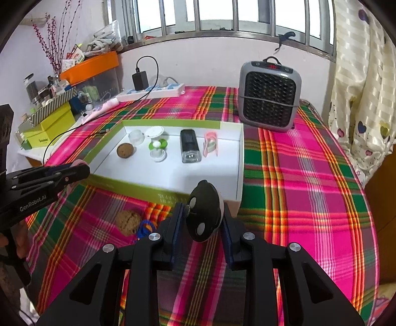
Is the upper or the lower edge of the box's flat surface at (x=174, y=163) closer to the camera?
lower
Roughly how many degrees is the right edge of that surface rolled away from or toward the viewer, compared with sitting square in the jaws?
toward by 4 deg
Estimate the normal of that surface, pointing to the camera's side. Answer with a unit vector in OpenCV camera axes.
x=-0.07, y=-0.70, z=-0.71
